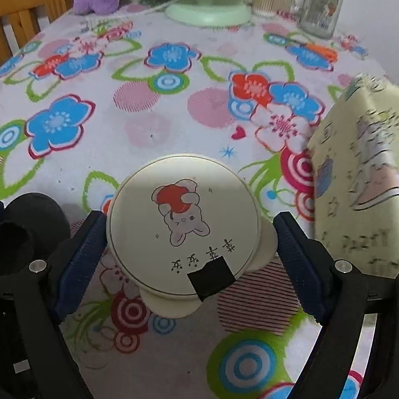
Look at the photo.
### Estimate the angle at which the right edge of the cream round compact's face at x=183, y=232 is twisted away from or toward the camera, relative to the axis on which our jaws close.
1 degree toward the camera.

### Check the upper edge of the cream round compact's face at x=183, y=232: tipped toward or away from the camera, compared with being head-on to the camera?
Away from the camera.

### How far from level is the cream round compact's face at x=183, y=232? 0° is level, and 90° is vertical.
6 degrees.

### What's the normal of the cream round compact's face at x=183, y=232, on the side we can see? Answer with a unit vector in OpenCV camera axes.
x=0.01, y=-0.38, z=-0.92

